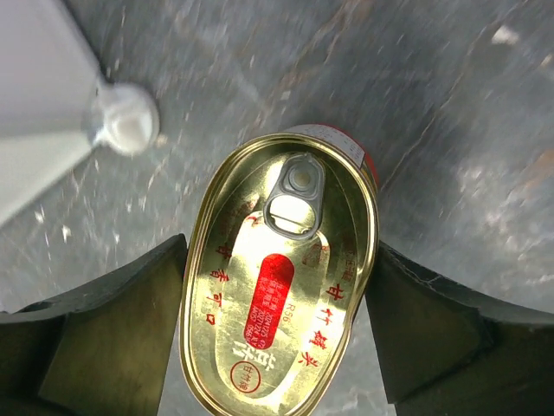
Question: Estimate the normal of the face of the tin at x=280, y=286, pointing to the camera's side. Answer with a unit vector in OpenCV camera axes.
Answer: (-0.24, 0.13, -0.96)

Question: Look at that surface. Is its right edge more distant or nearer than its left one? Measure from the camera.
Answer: nearer

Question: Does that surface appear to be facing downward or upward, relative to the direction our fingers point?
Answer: up

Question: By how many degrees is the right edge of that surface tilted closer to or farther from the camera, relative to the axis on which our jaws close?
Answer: closer by 14°

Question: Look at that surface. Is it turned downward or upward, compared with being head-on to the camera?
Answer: down

